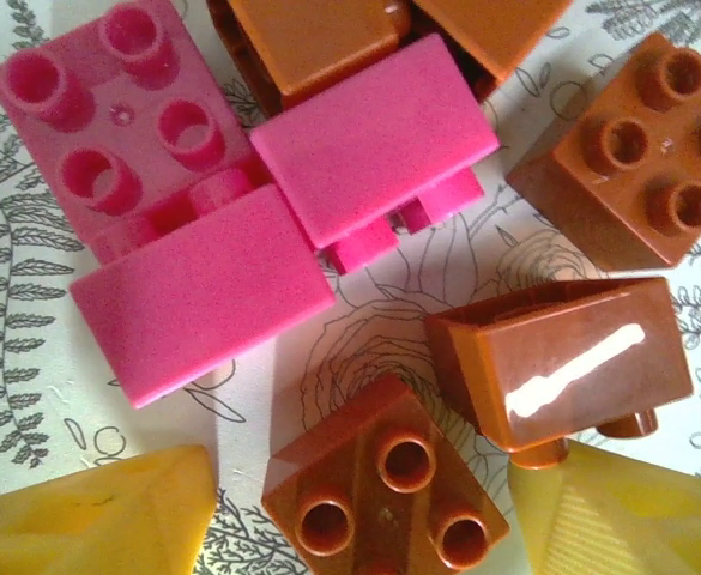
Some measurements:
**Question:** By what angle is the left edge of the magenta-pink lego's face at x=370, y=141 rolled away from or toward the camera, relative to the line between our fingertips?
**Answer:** toward the camera by 6°

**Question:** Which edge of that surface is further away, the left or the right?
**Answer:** the right edge

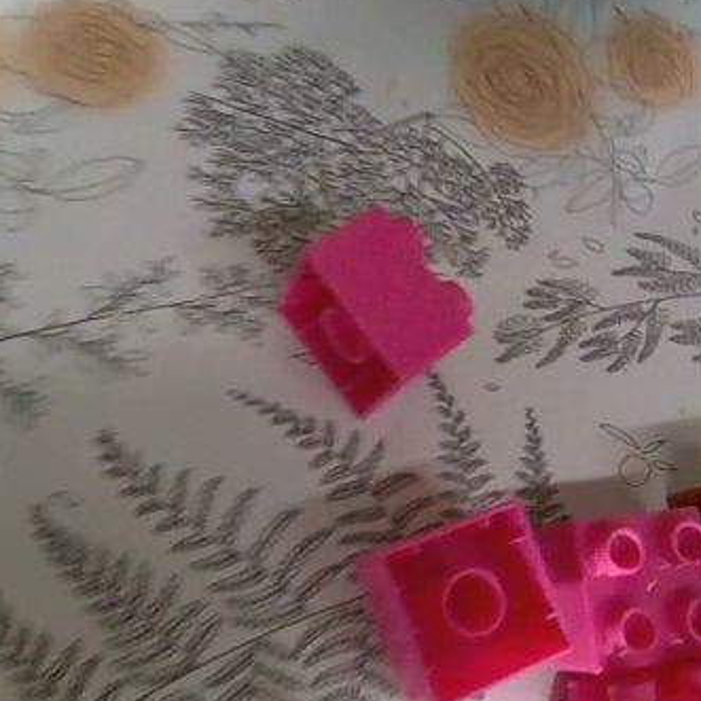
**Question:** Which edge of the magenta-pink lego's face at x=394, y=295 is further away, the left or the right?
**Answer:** the right edge

